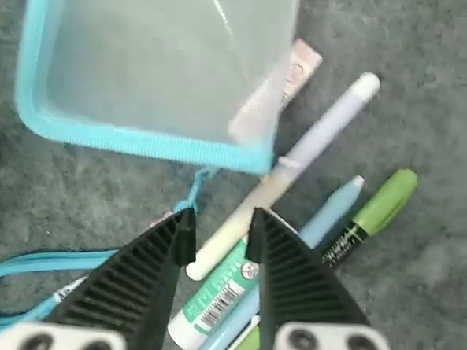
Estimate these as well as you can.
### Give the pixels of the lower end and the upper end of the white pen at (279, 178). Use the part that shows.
(188, 275) and (376, 76)

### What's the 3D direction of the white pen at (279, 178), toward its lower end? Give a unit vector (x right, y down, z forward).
[-0.69, 0.73, 0.00]

